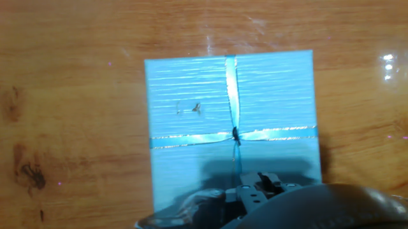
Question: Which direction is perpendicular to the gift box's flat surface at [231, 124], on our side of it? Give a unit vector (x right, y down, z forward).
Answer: (-0.03, -0.01, -1.00)

